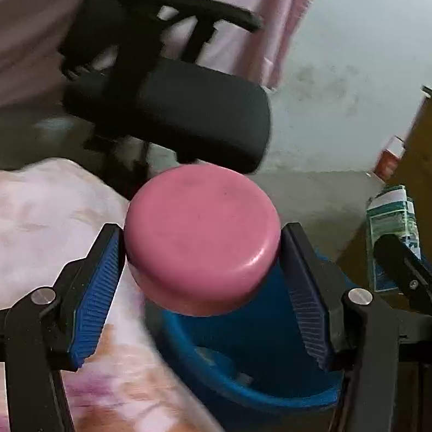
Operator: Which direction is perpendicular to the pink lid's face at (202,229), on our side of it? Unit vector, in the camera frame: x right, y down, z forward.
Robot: [0.15, -0.56, -0.82]
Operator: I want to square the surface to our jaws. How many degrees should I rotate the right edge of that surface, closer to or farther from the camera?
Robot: Turn it 6° closer to the camera.
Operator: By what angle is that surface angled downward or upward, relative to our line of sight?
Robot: 32° upward.
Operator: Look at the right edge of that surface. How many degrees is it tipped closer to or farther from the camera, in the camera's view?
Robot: 8° farther from the camera.
